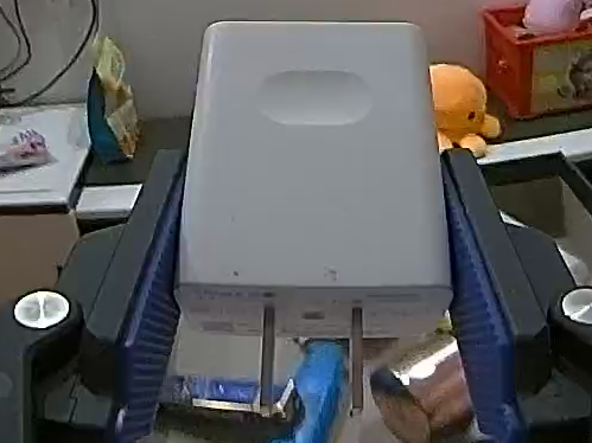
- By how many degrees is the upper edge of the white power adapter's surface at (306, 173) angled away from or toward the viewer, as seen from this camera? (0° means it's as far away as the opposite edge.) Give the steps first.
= Normal (right, down, forward): x=-0.02, y=-0.44, z=-0.90
Result: 30° away
